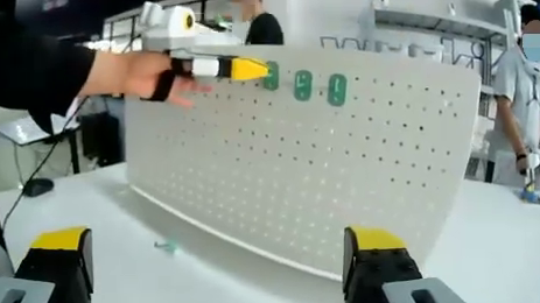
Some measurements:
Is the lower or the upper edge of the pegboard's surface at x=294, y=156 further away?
Lower.

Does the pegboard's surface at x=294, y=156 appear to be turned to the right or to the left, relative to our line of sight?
Left.

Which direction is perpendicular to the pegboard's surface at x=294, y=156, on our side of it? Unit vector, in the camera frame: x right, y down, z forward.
[-0.41, 0.23, -0.88]

